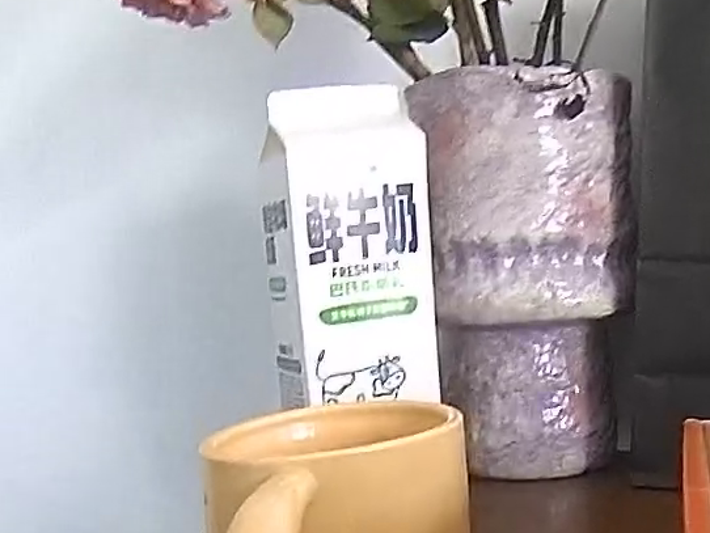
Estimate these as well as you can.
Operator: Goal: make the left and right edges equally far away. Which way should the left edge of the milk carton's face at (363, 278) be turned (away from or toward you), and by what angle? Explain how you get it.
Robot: Normal (right, down, forward): (0.30, -0.02, -0.95)
Result: turn it away from me by 18 degrees
